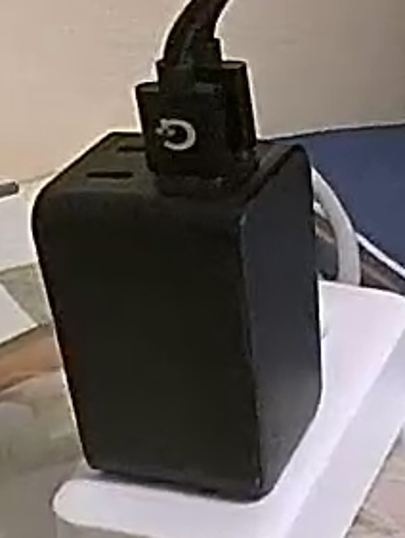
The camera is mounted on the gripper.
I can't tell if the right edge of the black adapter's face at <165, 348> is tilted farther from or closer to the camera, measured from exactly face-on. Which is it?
Closer.
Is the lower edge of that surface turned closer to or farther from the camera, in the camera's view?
Farther.
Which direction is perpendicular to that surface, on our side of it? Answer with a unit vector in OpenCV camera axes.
x=-0.28, y=0.46, z=-0.84
